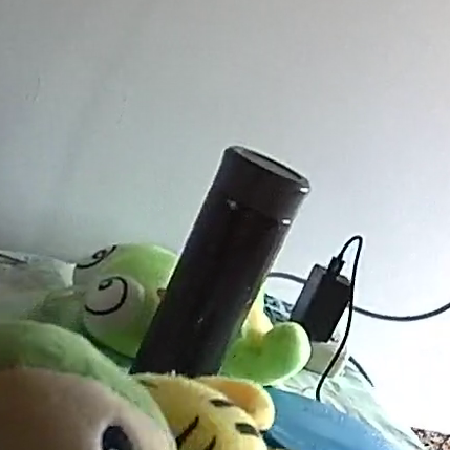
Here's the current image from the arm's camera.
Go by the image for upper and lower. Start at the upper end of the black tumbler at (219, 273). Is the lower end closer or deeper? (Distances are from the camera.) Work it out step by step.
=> Ends: lower (163, 386); upper (274, 161)
Axis, upper to lower (right, down, forward): x=-0.42, y=0.88, z=0.22
Result: deeper
